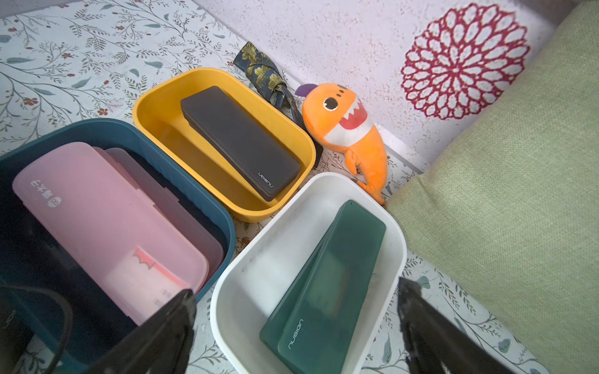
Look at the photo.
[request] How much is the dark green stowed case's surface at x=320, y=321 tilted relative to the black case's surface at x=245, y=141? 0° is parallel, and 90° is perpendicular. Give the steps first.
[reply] Normal (right, down, forward): x=0.31, y=-0.49, z=-0.82
Other normal: x=0.25, y=-0.45, z=-0.86
Result: 4 deg
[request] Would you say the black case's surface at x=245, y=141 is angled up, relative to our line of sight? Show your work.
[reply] Normal (right, down, forward): x=0.25, y=-0.45, z=-0.86
Result: Yes
